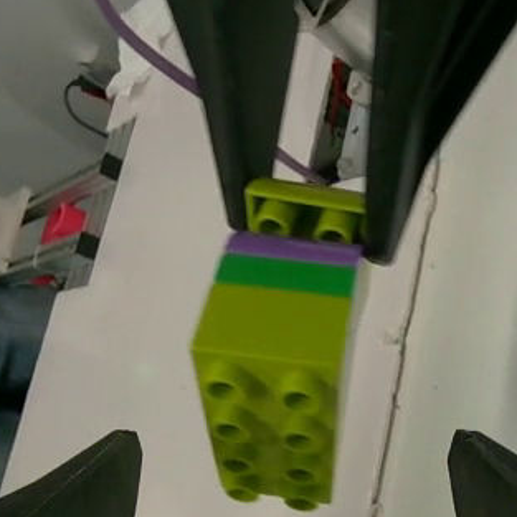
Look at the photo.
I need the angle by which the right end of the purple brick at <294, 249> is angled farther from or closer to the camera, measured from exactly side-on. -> closer to the camera by 8 deg
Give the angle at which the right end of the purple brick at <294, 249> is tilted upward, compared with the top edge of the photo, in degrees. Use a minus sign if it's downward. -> -6
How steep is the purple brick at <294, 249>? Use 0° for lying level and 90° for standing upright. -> 42 deg
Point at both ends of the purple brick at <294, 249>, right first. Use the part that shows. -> <361, 256> and <227, 242>
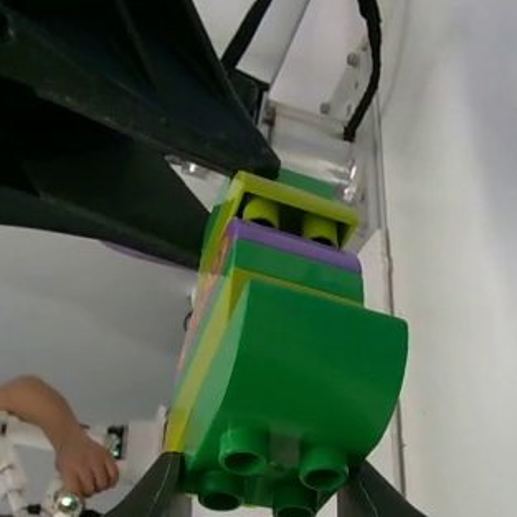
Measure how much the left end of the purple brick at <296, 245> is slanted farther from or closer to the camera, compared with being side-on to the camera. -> closer to the camera by 5 deg
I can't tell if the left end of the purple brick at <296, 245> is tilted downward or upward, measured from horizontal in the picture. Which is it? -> upward
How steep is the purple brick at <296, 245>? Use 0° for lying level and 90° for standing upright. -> 77 deg
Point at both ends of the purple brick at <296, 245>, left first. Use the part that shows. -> <228, 225> and <363, 266>
